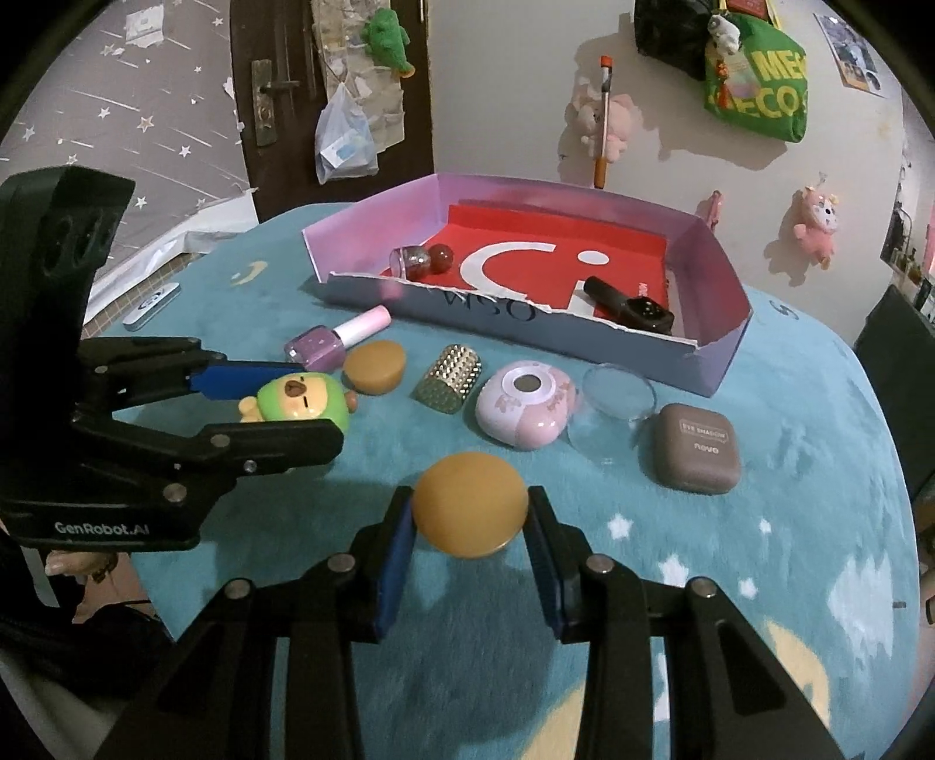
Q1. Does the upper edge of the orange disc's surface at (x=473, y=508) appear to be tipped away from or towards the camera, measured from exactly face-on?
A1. away from the camera

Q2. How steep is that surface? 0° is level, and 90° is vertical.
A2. 7°

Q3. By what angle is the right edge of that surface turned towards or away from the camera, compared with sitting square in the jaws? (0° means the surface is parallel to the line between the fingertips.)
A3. towards the camera by 3°

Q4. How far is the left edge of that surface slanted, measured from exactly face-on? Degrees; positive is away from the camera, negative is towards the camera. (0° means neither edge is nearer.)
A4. 2

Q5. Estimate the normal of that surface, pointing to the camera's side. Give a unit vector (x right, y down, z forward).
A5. x=-0.04, y=-0.65, z=-0.76

